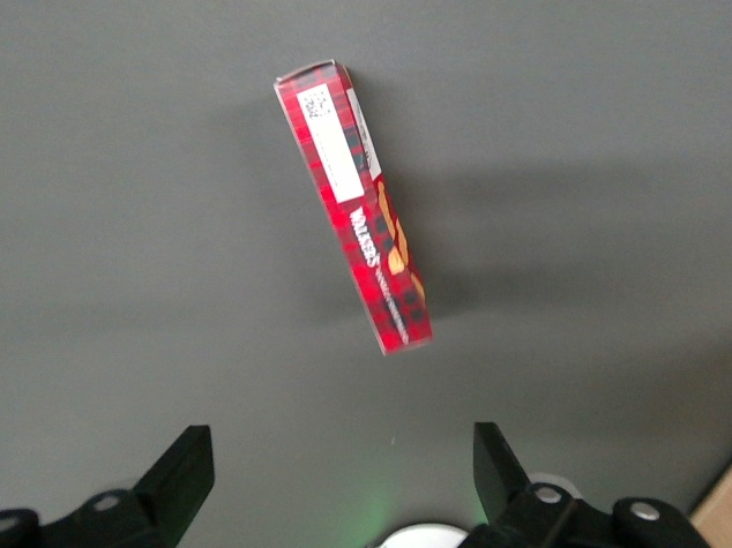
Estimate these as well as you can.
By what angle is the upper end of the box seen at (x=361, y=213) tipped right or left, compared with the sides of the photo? Left by 20°.
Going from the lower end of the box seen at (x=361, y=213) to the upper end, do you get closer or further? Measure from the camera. Closer.
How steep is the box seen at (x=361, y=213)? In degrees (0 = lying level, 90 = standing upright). 0°.
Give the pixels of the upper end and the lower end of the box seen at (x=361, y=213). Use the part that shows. (x=307, y=66) and (x=410, y=348)
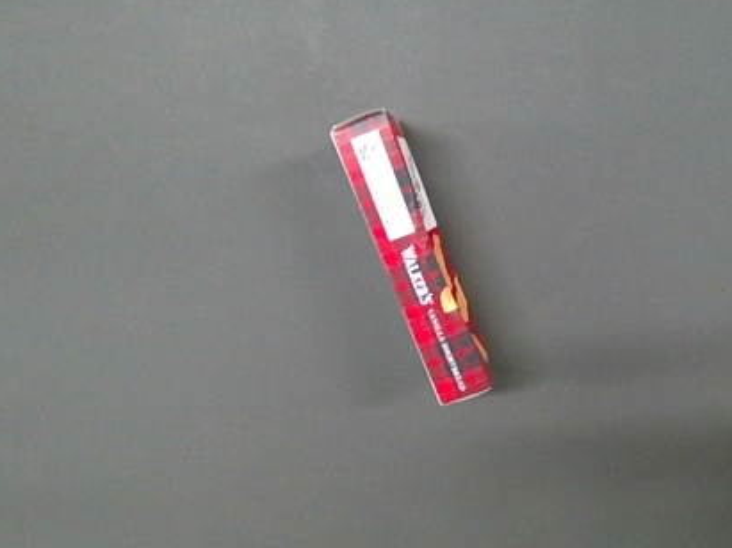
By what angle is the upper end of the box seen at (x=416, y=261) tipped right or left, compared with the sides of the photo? Left by 20°.
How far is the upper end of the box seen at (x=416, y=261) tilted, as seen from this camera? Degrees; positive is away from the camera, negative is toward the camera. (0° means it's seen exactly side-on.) -6
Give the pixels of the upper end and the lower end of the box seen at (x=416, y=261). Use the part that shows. (x=362, y=115) and (x=467, y=399)
